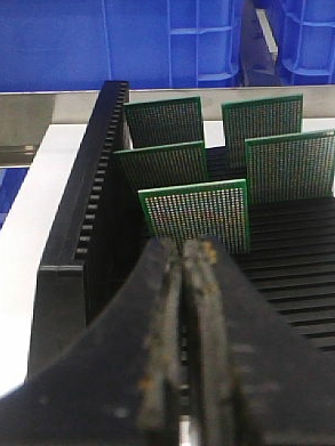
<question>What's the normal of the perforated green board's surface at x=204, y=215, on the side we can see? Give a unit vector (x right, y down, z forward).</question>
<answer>x=0.06, y=0.79, z=-0.61</answer>
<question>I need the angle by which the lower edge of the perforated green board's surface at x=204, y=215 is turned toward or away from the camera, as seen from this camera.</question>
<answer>52 degrees away from the camera</answer>
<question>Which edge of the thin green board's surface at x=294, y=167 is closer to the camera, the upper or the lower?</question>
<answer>the upper edge</answer>
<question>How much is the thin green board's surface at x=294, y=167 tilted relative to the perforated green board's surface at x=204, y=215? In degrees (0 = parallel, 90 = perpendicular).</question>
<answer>5 degrees</answer>
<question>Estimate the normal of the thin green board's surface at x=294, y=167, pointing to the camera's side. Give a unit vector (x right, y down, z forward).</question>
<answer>x=0.06, y=0.84, z=-0.54</answer>
